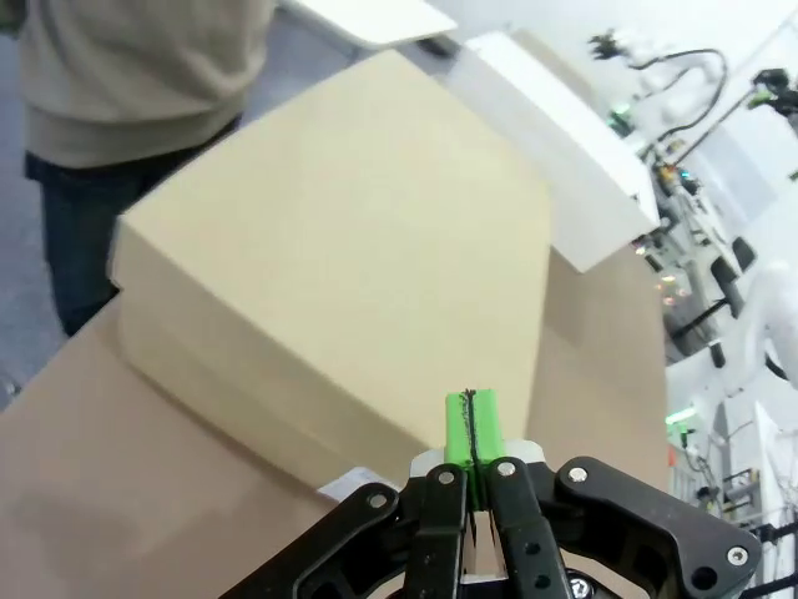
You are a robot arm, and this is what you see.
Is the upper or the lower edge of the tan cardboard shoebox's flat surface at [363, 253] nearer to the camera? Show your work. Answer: Normal (right, down, forward): (0.53, -0.51, -0.68)
Result: The lower edge.
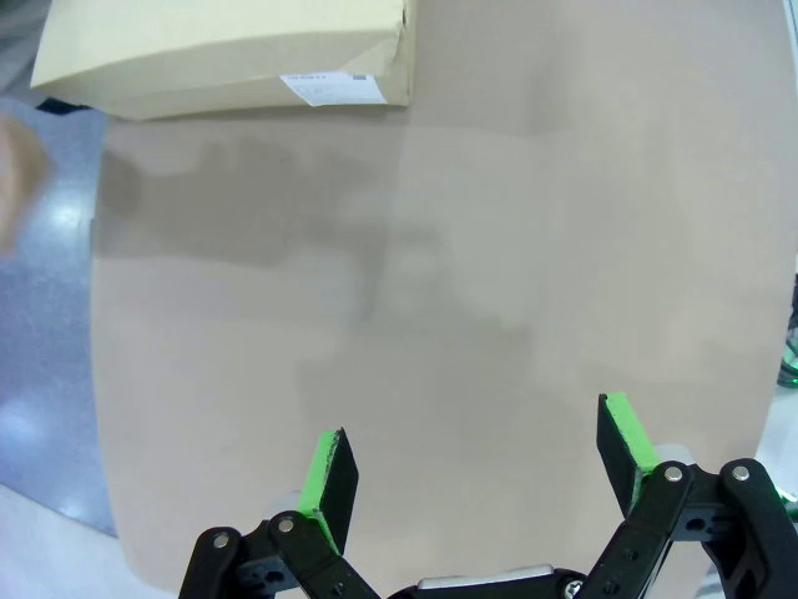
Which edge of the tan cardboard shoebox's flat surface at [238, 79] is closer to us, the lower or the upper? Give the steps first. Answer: Normal (right, down, forward): (-0.08, 0.99, 0.13)
Result: The upper edge.
